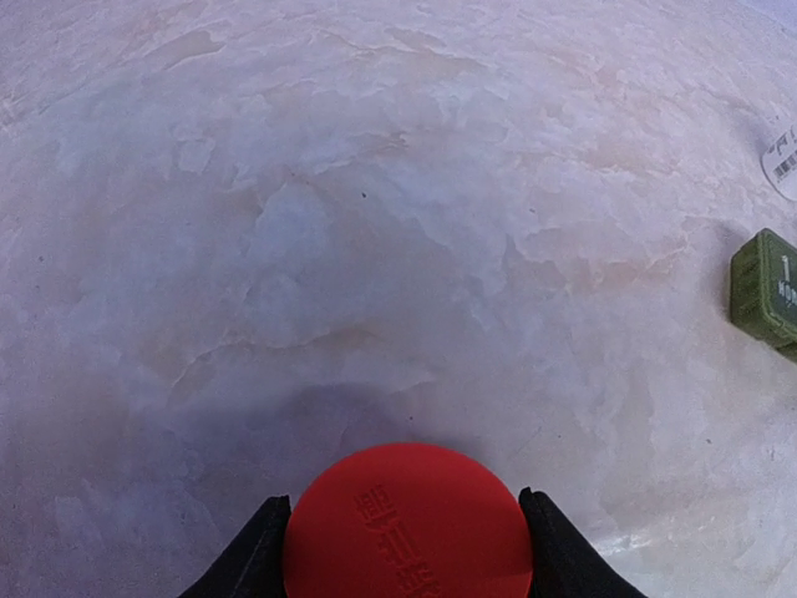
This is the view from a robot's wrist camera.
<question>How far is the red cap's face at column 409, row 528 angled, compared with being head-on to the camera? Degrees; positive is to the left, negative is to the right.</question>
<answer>1</answer>
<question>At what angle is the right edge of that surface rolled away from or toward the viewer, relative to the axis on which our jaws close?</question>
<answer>1 degree toward</answer>
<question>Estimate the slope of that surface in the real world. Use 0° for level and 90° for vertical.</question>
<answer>8 degrees</answer>
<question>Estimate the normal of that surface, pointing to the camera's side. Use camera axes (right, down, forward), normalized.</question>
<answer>[-0.04, -0.46, -0.89]</answer>
